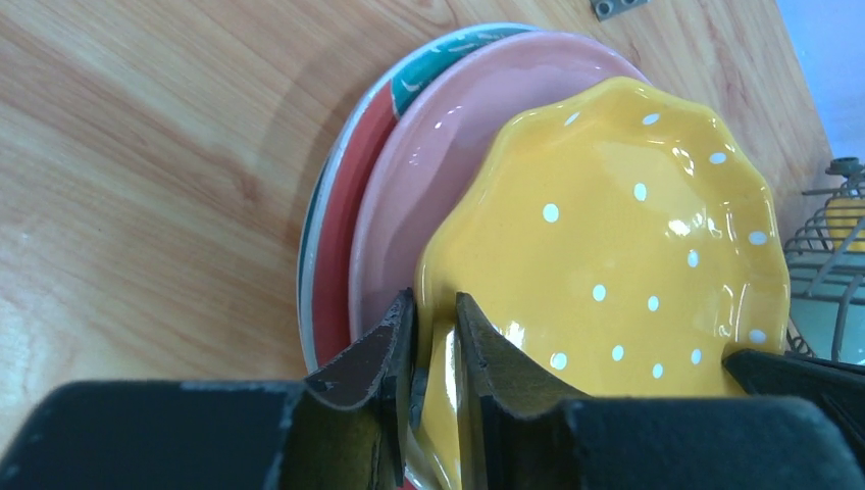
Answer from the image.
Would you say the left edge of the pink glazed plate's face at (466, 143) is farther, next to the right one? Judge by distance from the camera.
No.
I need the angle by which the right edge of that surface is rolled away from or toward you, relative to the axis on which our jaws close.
28° away from me.
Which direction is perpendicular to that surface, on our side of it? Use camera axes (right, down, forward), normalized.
[0.46, 0.02, -0.89]
